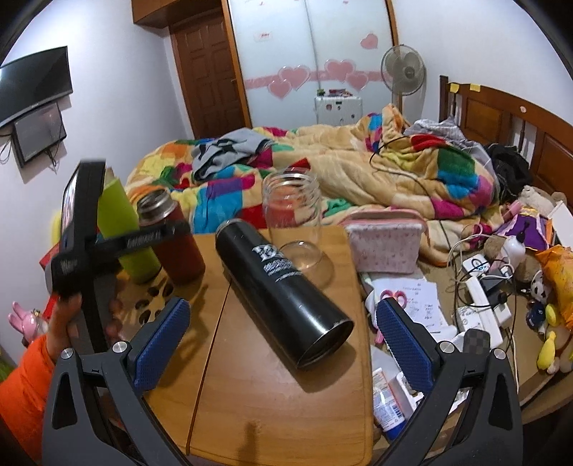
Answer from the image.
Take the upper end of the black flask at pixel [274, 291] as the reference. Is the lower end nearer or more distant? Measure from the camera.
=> nearer
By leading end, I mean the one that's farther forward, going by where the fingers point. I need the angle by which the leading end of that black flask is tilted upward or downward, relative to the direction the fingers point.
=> 19° upward
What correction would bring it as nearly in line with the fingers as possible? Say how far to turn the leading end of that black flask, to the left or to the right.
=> turn it 34° to the right
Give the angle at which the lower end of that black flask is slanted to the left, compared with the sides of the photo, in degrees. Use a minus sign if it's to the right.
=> -40
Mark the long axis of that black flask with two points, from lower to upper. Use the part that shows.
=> [330, 355] and [222, 224]
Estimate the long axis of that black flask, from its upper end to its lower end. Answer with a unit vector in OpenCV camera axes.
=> [0.55, 0.46, -0.70]
